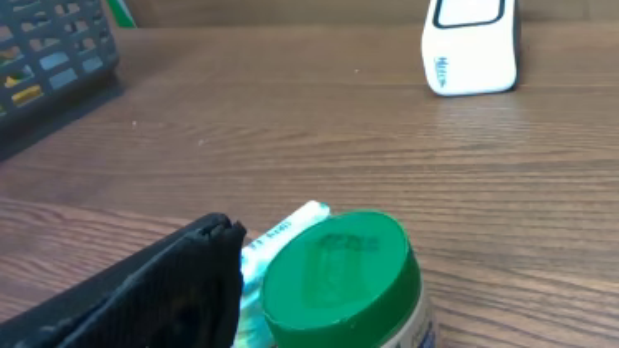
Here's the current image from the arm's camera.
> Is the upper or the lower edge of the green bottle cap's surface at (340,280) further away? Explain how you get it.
Normal (right, down, forward): [-0.32, -0.79, -0.53]
Result: Upper
